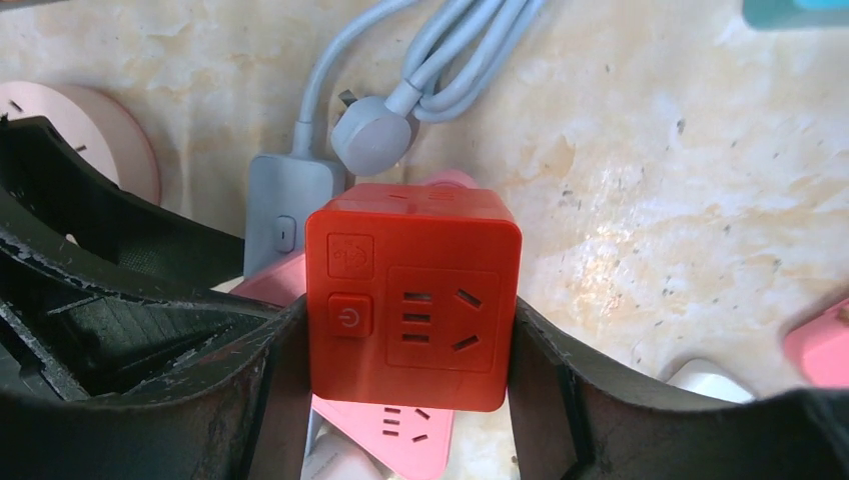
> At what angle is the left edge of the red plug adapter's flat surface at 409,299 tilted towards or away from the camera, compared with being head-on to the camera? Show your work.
Normal (right, down, forward): x=-0.05, y=0.24, z=-0.97
Result: 5° away from the camera
